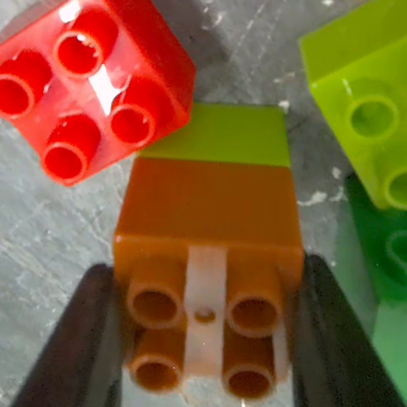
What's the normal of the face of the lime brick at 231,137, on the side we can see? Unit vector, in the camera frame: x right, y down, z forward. (0.02, -0.70, -0.71)
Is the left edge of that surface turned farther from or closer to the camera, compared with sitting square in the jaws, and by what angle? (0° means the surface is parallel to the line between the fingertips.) Closer to the camera by 1°.
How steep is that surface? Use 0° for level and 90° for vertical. 88°.
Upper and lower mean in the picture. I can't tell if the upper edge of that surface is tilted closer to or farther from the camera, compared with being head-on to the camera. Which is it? Farther from the camera.
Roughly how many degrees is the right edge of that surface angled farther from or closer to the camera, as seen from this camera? Farther from the camera by 5°.
